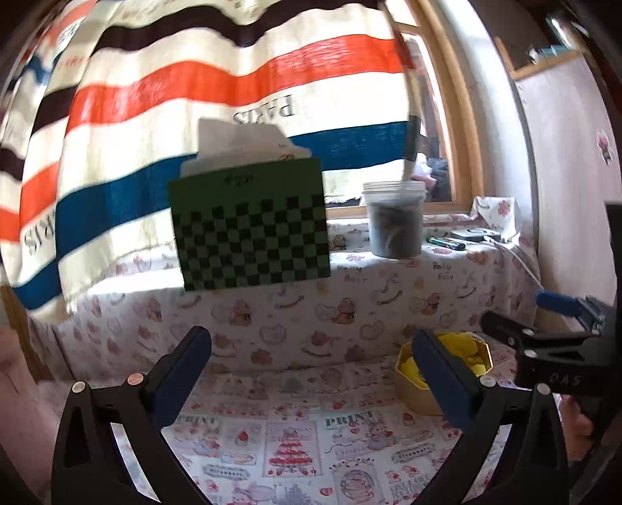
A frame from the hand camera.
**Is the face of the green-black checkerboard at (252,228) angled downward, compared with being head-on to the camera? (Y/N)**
Y

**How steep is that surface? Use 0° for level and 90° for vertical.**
86 degrees

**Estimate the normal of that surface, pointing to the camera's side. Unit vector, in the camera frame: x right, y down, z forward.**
[0.10, 0.24, -0.96]

